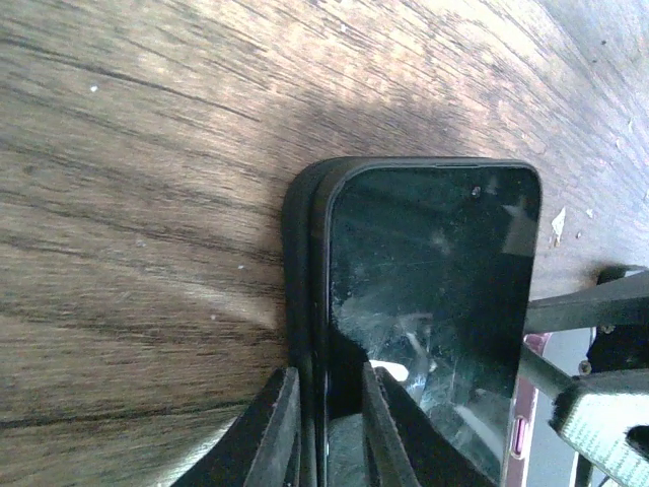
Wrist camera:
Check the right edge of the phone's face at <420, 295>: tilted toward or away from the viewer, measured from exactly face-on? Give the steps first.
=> Normal (right, down, forward): x=0.48, y=0.23, z=-0.85
Result: away
